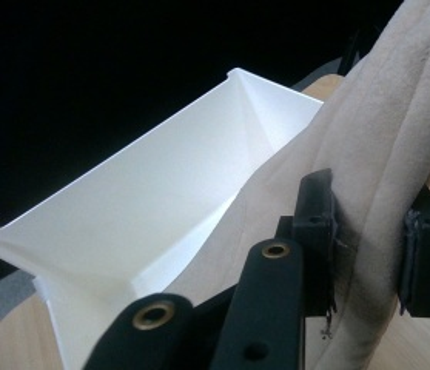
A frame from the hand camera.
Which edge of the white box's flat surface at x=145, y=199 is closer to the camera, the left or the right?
The left edge
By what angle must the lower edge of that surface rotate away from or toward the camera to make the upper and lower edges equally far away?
Turn it toward the camera by 26 degrees
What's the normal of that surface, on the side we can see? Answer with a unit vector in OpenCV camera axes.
(0.42, 0.39, -0.82)
